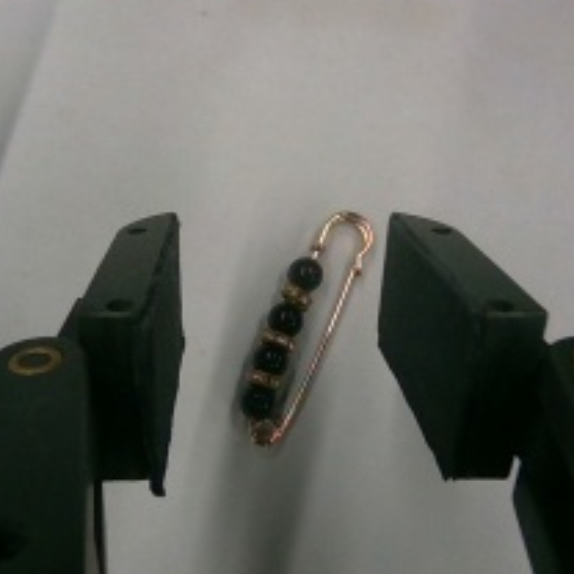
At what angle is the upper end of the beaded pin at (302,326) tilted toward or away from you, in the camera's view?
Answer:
17 deg away
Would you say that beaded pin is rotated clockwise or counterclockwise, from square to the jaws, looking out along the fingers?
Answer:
CW
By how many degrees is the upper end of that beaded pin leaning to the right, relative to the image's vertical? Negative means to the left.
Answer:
24
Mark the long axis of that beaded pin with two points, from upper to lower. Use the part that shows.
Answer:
(354,212) and (250,440)
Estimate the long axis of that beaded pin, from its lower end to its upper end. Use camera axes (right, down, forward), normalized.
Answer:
[0.40, -0.85, 0.33]
